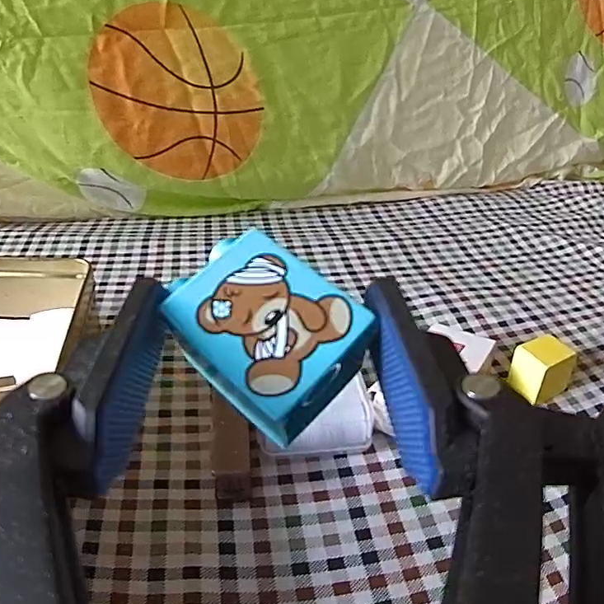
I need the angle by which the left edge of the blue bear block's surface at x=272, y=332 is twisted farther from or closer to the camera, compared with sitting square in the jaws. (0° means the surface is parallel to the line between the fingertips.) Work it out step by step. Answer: Normal (right, down, forward): [-0.02, -0.45, -0.89]
Line between the fingertips: [1.00, -0.01, 0.09]
Result: 6 deg farther
